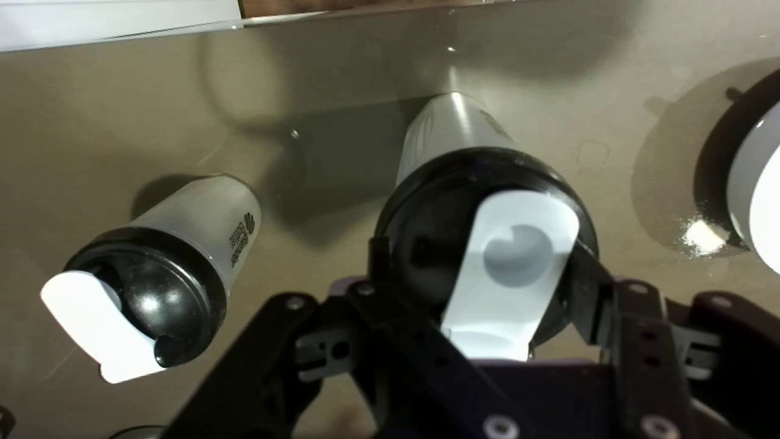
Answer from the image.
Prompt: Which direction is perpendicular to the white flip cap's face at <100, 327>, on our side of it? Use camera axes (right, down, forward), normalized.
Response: x=0.07, y=0.41, z=-0.91

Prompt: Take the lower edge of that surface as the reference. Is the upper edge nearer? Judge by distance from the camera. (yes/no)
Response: Yes

